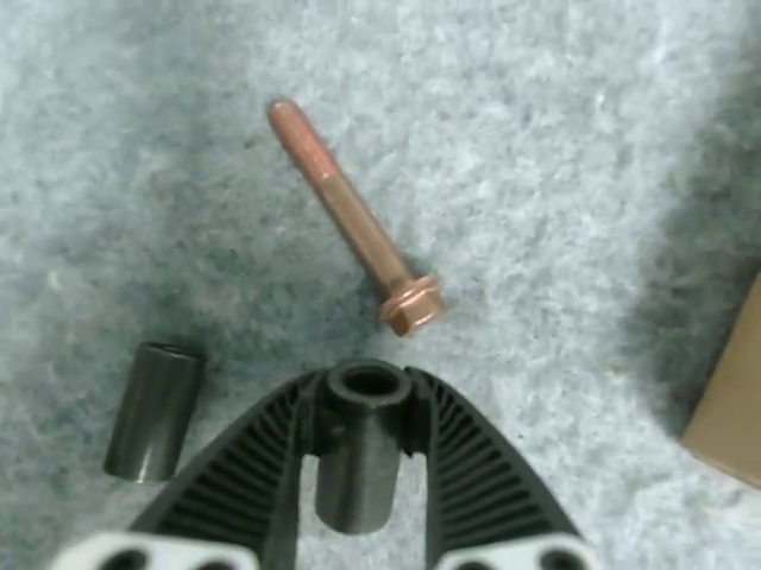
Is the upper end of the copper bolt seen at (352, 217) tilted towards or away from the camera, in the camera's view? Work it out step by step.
Ends: upper (273, 102); lower (425, 322)
Axis, lower to upper (right, down, forward): (-0.55, -0.81, 0.22)
Result: away
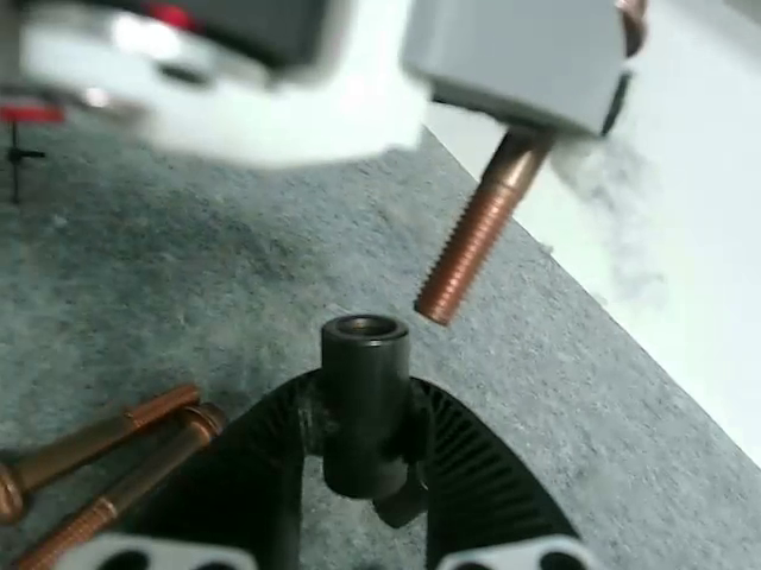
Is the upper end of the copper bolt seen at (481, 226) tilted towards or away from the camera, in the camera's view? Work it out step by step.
Ends: upper (535, 126); lower (431, 319)
Axis, lower to upper (right, down, forward): (0.48, -0.87, 0.10)
Result: away
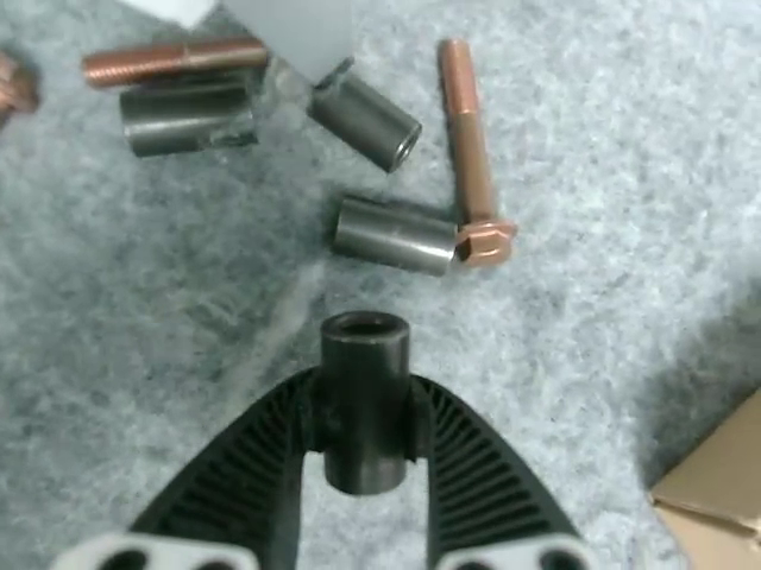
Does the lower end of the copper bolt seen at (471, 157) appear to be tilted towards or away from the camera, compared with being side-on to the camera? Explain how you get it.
Ends: lower (490, 265); upper (452, 38)
Axis, upper to lower (right, down, forward): (0.11, 0.96, -0.27)
Result: towards
